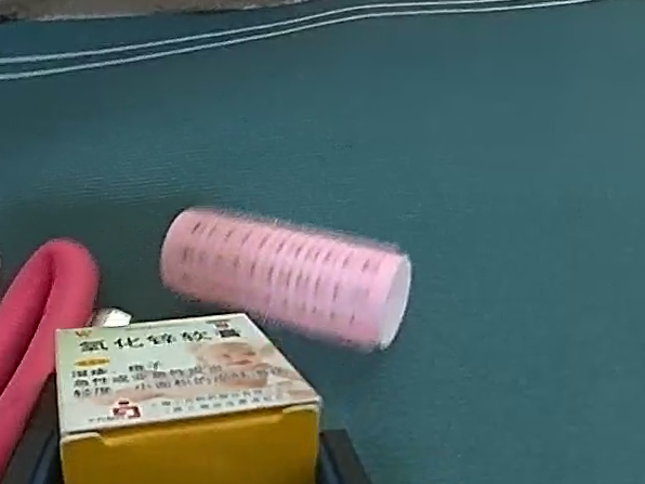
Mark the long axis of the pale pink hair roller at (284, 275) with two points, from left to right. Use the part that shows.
(163, 243) and (405, 308)
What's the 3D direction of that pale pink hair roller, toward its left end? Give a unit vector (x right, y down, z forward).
(-0.91, -0.22, 0.36)
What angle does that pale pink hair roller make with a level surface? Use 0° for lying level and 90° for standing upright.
0 degrees
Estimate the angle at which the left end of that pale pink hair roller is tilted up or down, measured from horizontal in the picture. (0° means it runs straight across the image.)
15 degrees up
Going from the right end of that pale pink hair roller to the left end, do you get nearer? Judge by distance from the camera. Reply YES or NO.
NO
